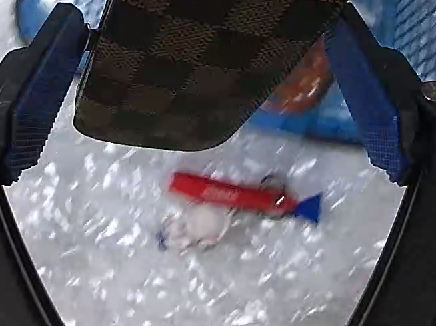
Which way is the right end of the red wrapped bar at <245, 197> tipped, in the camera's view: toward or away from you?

Away.

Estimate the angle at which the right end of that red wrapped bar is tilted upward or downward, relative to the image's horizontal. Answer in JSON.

{"direction": "down", "degrees": 11}

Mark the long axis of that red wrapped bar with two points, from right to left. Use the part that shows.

<321, 208> and <170, 179>

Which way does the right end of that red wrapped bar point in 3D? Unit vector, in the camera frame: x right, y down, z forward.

(0.95, 0.25, 0.17)

